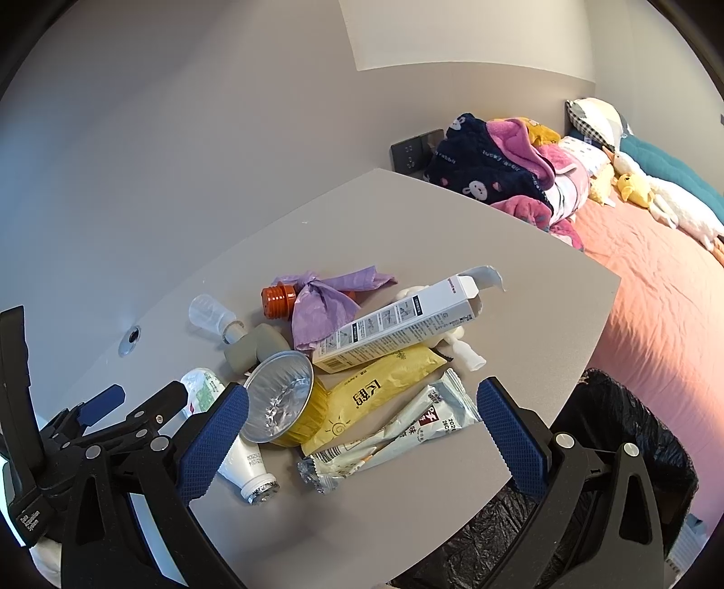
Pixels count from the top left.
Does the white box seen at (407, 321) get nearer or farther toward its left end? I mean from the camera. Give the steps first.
Ends: left (313, 363); right (500, 277)
Axis, right to left (right, down, forward): x=-0.84, y=0.44, z=0.32
Result: farther
